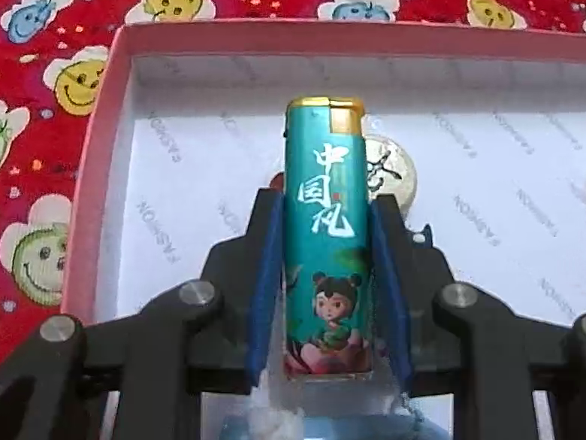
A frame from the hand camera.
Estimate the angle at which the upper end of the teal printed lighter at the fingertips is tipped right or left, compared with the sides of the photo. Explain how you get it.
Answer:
Ends: upper [319, 96]; lower [330, 377]
Result: 2° left.
